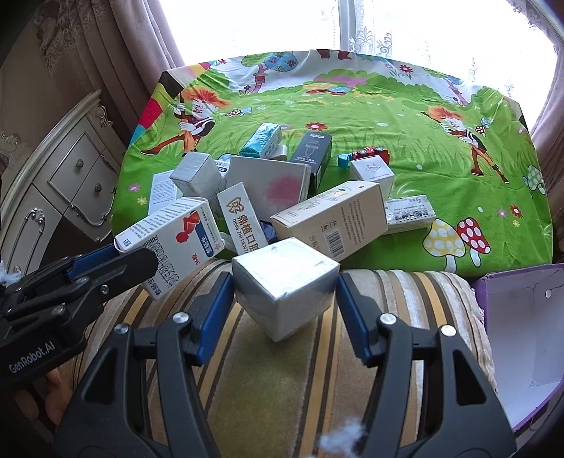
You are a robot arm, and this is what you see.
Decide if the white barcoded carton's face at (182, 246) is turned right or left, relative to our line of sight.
Right.

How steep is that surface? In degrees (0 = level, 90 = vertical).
69 deg.

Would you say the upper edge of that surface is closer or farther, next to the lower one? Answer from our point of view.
Closer.

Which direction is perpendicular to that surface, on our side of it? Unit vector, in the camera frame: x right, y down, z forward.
(0.78, 0.12, -0.61)

